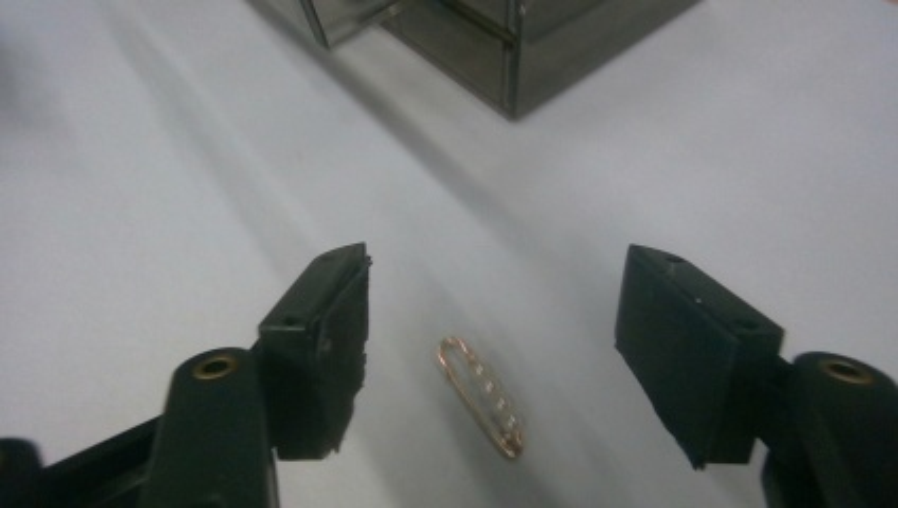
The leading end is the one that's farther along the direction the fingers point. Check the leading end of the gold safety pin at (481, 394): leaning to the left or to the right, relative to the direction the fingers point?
left
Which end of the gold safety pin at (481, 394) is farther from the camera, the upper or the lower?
upper
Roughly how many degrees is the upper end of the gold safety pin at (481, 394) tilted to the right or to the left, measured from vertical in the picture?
35° left
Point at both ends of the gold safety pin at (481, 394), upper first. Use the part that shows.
(443, 339) and (523, 452)
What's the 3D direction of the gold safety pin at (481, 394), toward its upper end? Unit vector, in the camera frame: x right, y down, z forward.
[-0.55, -0.69, 0.47]
